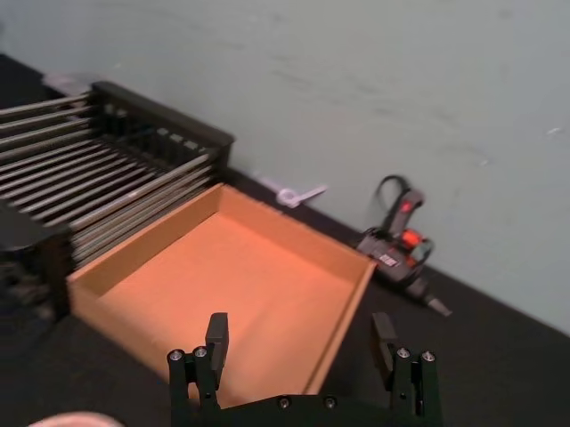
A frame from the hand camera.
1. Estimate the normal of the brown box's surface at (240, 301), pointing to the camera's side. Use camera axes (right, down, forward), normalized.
(0.24, -0.80, -0.56)
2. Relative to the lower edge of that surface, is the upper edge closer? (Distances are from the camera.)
No.
